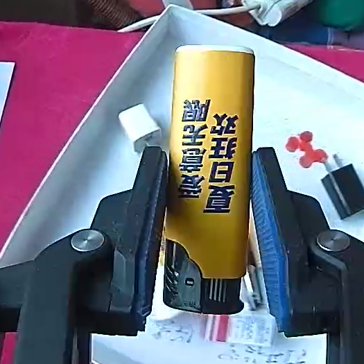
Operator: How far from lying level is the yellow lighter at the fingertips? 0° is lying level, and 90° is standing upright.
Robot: 25°
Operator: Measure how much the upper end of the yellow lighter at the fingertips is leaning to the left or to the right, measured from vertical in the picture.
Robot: to the right by 2°
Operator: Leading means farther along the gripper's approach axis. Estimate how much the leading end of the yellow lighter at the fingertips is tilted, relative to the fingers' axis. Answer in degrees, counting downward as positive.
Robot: -63
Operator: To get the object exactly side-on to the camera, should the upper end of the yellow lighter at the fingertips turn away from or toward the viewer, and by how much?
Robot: turn it away from the viewer by 5°
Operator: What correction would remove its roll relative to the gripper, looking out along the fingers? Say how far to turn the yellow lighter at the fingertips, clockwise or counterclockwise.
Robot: turn it counterclockwise by 2°
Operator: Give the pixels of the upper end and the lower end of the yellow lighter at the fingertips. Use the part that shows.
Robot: column 214, row 46 and column 204, row 313
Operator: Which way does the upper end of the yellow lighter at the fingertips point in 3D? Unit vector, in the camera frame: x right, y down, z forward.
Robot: x=0.04, y=-1.00, z=-0.08
